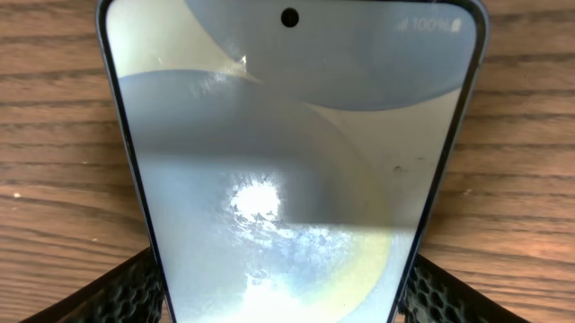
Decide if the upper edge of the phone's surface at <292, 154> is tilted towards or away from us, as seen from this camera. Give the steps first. Normal (right, down, forward): [-0.05, 0.43, -0.90]
Result: Towards.
